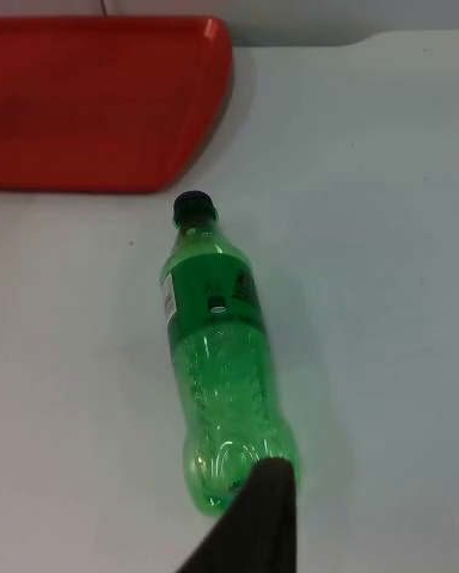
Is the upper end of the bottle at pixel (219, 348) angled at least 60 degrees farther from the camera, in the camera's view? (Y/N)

N

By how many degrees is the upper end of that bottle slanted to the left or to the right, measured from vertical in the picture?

10 degrees left

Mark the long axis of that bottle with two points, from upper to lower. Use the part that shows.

(192, 191) and (247, 508)

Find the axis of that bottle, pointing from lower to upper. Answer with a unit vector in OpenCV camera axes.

(-0.13, -0.67, 0.73)

